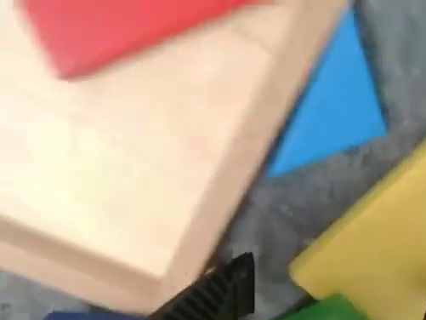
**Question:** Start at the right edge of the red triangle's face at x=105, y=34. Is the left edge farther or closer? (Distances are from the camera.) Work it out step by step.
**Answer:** Normal (right, down, forward): (-0.08, 0.23, -0.97)
Result: Farther

